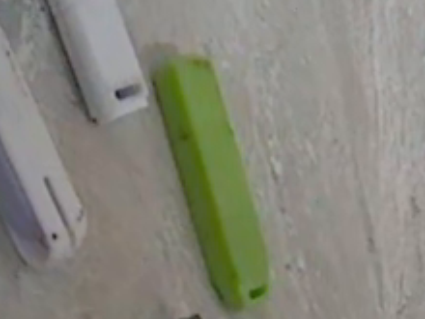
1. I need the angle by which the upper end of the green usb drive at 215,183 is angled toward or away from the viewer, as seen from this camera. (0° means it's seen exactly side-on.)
2° away
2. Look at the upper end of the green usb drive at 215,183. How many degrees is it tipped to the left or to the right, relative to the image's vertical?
16° left
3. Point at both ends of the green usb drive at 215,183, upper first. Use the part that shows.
178,55 and 250,303
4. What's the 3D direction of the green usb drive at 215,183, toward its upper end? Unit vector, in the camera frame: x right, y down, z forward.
[-0.30, -0.95, 0.05]
